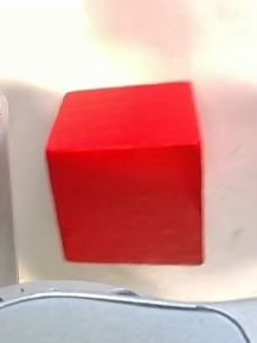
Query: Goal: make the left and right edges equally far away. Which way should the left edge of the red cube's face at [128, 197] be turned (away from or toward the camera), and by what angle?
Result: turn it toward the camera by 3 deg
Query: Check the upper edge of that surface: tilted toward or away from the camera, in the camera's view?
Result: toward
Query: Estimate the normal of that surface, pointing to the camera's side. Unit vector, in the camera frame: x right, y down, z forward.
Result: x=-0.04, y=0.53, z=-0.85
